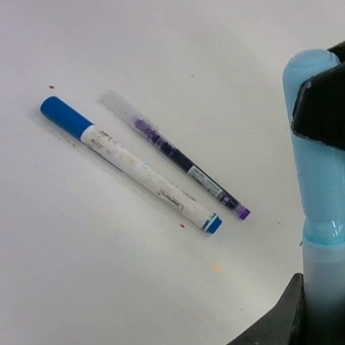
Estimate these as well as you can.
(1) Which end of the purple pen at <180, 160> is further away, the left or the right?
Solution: The left end
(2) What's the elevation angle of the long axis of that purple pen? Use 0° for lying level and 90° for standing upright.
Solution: 2 degrees
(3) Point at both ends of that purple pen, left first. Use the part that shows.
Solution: <104, 93> and <246, 216>
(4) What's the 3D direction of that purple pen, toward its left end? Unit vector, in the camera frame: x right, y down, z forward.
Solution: (-0.72, -0.65, 0.25)
